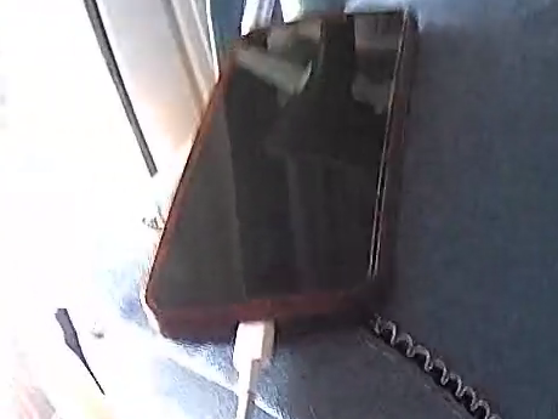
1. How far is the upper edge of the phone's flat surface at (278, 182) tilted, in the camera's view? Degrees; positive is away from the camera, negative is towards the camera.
51
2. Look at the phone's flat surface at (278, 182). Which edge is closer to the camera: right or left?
The right edge.
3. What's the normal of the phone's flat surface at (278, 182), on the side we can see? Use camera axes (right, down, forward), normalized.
[-0.20, -0.75, -0.63]
